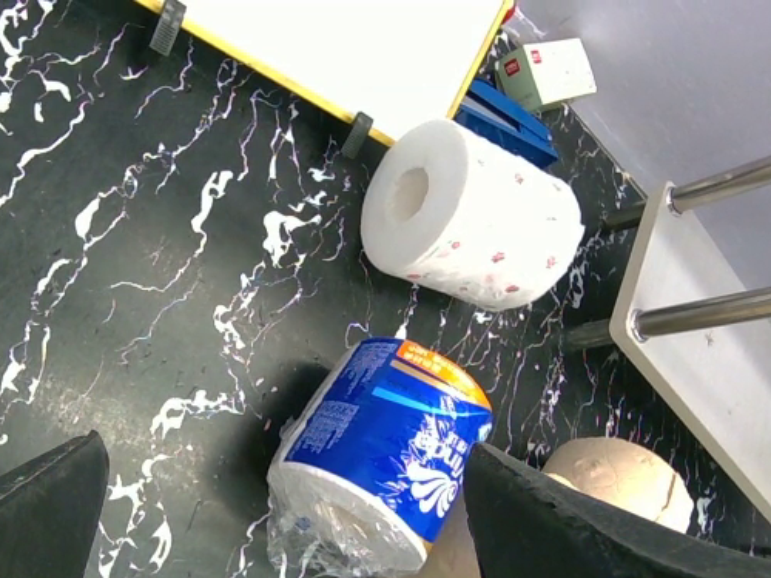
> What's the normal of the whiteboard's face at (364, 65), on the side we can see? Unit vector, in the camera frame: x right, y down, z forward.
x=0.52, y=0.27, z=-0.81
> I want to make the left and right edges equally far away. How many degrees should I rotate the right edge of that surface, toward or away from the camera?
Turn it toward the camera by 30°
